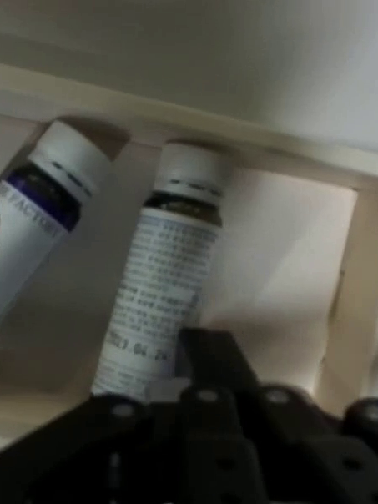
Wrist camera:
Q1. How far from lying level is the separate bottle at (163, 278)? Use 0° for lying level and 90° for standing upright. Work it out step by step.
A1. Ends: upper (205, 149); lower (122, 403)
Axis, lower to upper (right, down, forward): [0.30, -0.95, 0.04]
Up: [0.25, 0.01, -0.97]
Result: 1 deg

